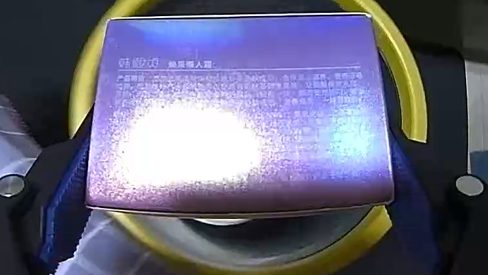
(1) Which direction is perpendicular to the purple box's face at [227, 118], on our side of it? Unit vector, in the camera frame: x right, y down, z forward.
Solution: (-0.04, -0.23, -0.97)
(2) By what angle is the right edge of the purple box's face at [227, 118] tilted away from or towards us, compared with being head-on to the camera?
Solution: Towards by 5°.
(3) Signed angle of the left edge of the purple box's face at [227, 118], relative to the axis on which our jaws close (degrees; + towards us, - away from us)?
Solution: -4
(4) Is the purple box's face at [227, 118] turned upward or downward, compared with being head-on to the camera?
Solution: Up.
